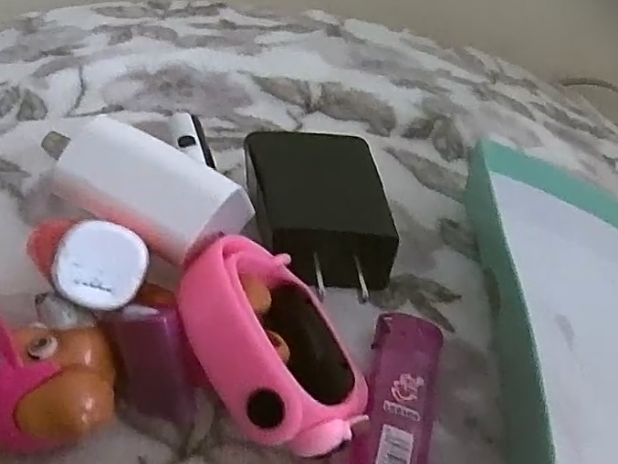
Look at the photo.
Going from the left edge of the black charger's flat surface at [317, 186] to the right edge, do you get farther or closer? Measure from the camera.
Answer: Farther
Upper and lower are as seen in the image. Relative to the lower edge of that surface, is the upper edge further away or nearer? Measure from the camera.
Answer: Further away
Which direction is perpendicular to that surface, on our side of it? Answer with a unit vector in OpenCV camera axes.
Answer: [0.12, -0.70, -0.70]
